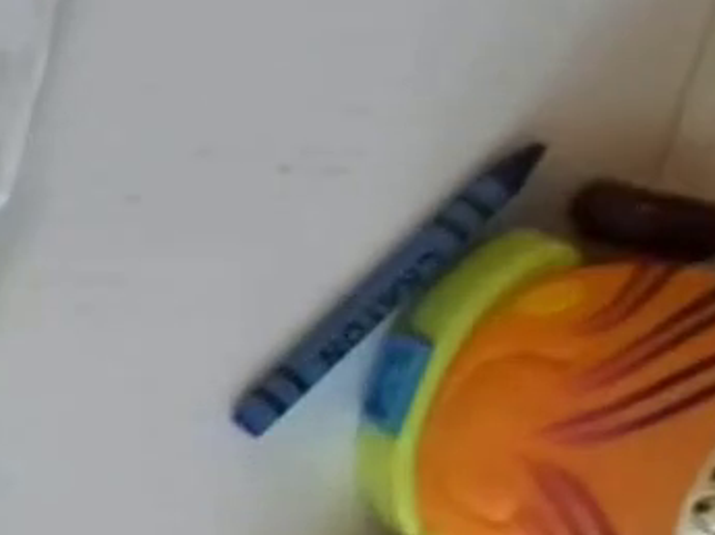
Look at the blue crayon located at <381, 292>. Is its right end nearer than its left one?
No.

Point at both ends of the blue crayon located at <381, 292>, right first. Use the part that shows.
<541, 143> and <236, 427>

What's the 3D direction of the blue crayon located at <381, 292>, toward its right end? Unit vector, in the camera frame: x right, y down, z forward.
(0.66, -0.71, 0.24)

